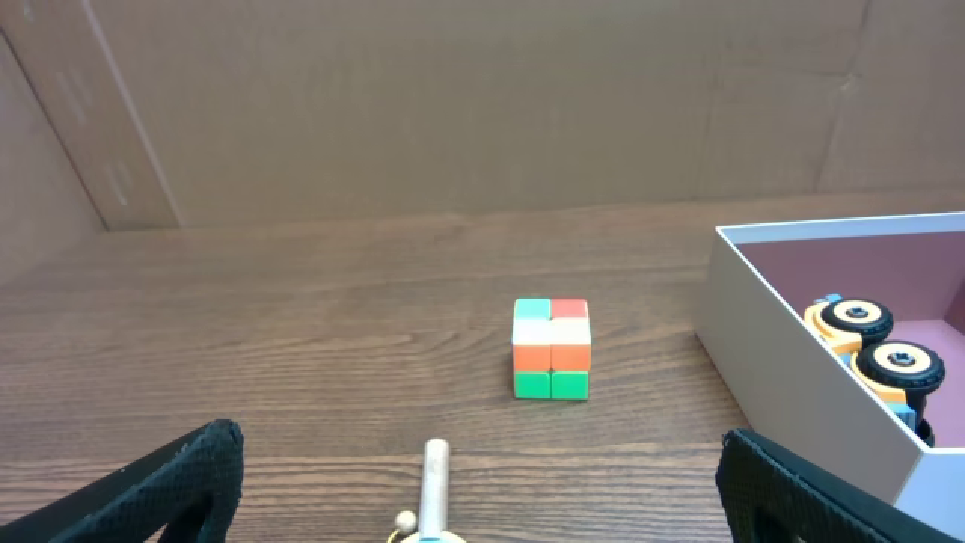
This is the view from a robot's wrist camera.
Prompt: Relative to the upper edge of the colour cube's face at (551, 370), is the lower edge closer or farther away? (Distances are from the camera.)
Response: Farther away.

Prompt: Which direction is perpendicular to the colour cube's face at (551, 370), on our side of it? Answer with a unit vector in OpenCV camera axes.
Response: [-0.11, 0.53, -0.84]

